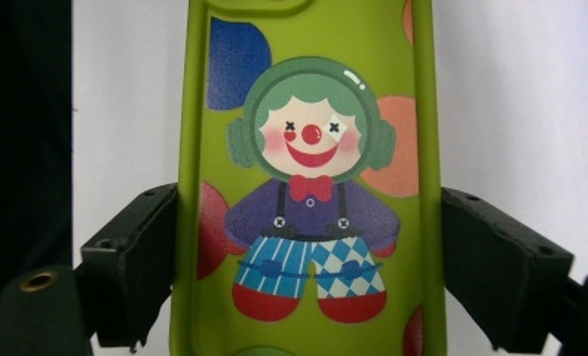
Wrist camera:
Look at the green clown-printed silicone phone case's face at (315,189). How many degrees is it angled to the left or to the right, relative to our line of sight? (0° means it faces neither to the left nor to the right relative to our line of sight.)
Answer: to the right by 7°
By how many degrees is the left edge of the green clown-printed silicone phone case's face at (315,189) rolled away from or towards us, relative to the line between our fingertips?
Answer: away from us by 1°
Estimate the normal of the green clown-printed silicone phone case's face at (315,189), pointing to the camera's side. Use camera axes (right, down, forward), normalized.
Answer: x=0.06, y=-0.15, z=-0.99
